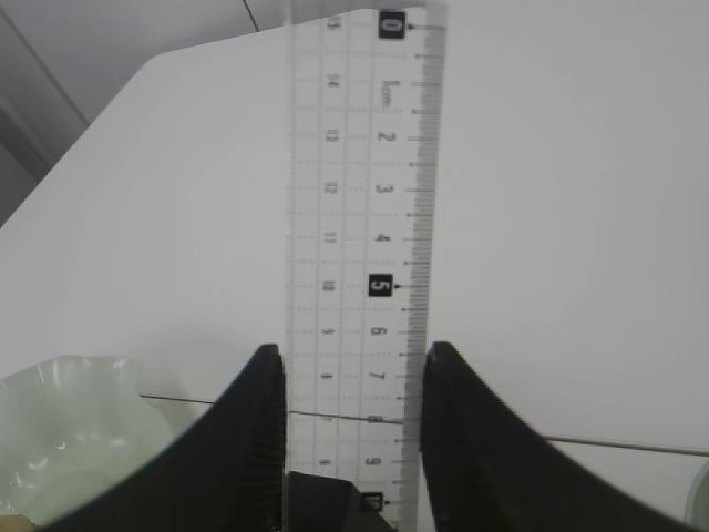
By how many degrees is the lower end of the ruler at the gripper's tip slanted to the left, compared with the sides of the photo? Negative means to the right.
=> 0
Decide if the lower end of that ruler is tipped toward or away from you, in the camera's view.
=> away
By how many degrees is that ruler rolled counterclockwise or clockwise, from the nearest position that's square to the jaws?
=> 0 deg
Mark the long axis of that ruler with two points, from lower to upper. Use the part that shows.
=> (359,531) and (362,0)
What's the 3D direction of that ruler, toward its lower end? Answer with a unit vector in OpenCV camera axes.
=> (0.00, 0.97, 0.24)
